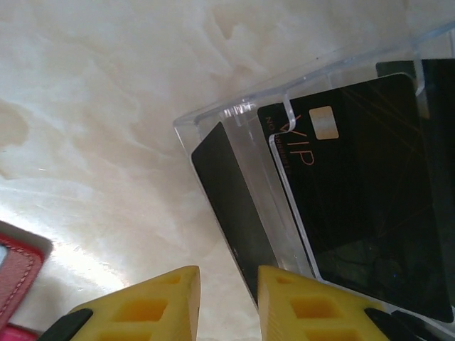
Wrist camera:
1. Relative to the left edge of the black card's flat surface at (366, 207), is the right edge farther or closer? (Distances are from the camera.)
Closer.
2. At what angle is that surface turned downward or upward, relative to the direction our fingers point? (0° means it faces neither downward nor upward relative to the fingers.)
5° down.
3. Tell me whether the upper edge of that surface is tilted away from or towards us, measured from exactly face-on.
Towards.
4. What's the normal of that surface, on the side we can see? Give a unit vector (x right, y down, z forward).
x=-0.59, y=0.41, z=-0.70
